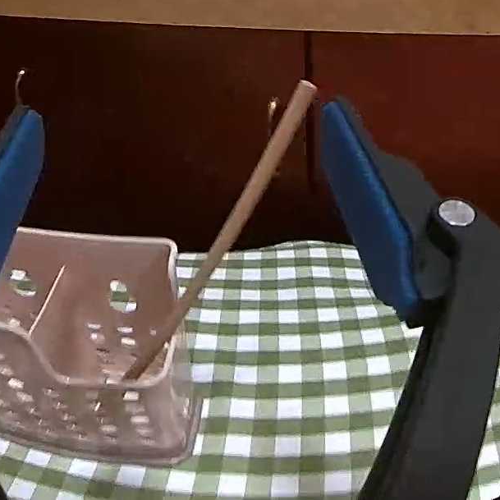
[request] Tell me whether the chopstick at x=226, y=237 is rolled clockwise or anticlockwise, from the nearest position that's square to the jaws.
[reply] Clockwise
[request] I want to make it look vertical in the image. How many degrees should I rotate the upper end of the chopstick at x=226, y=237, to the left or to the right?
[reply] Turn it 31 degrees to the left
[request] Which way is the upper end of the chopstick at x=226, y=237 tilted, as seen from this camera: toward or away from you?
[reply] Toward me
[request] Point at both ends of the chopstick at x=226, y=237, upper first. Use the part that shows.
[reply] x=311, y=82 and x=129, y=382
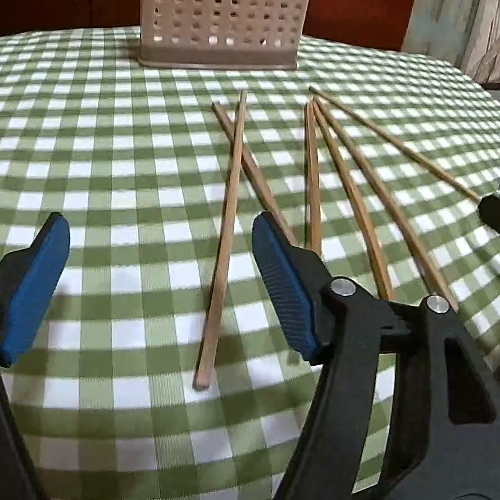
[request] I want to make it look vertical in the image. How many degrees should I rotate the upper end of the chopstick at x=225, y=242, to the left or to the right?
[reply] Turn it 8 degrees to the left
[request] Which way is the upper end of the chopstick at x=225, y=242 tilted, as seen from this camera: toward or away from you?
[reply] Away from me
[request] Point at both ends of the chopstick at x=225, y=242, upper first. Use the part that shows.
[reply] x=242, y=90 and x=199, y=390
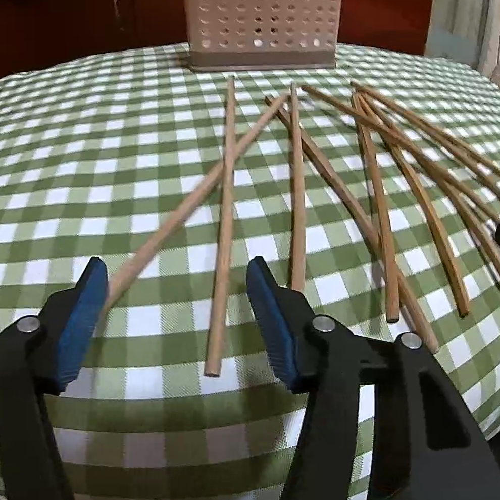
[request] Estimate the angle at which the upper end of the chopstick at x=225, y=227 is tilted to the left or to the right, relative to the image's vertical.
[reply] 4 degrees to the right
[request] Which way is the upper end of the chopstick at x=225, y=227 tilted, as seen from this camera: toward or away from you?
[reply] Away from me
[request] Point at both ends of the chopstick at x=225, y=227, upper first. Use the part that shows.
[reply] x=231, y=76 and x=211, y=376
